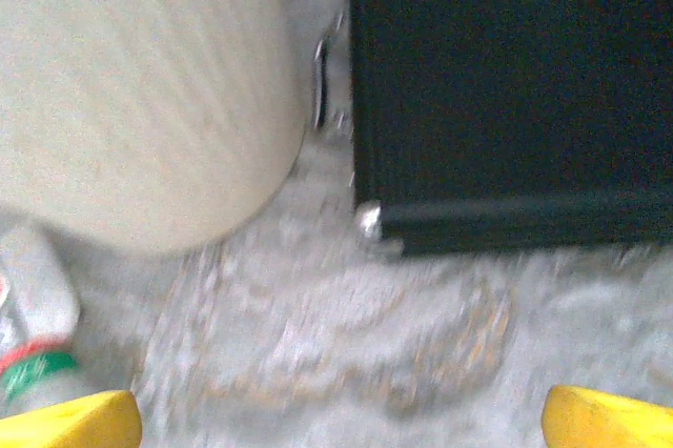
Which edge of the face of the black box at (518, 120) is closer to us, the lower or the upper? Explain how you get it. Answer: Normal (right, down, forward): x=-0.13, y=-0.39, z=-0.91
Result: Lower
